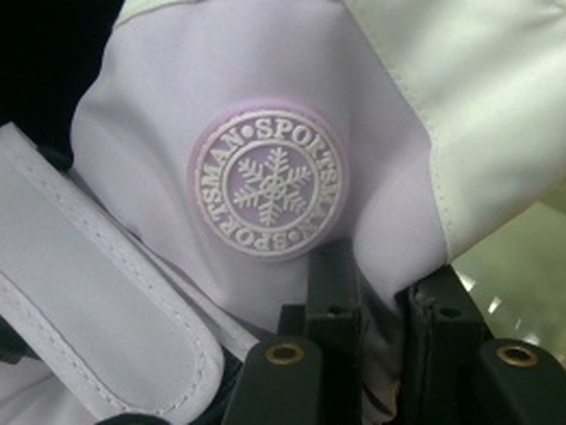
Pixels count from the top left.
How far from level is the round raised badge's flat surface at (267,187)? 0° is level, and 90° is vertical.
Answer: 58 deg.
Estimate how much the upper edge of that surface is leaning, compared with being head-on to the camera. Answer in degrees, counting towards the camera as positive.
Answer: 15
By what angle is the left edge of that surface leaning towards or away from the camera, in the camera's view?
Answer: Towards the camera by 2 deg.
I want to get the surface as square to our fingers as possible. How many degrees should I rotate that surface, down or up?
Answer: Turn it up by 6 deg.
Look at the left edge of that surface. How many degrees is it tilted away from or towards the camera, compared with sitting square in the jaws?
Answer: Towards the camera by 8 deg.
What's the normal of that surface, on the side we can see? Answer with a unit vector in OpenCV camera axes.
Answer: (0.06, 0.30, -0.95)
